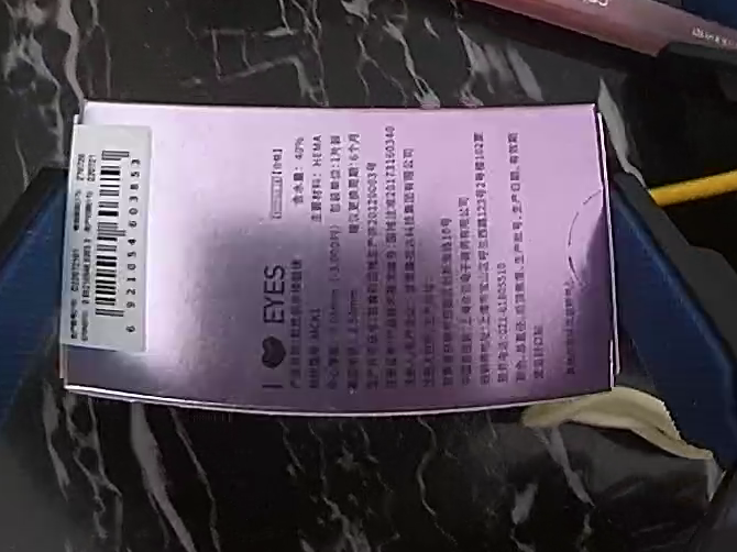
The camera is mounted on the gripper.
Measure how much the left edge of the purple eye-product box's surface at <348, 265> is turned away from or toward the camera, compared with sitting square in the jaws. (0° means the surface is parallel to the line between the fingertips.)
0 deg
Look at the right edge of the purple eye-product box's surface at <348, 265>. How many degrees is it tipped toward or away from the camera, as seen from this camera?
away by 2 deg
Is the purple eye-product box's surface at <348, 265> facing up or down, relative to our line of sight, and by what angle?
up by 1 deg
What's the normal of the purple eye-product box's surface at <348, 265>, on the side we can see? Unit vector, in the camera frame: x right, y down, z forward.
[0.07, -0.01, -1.00]
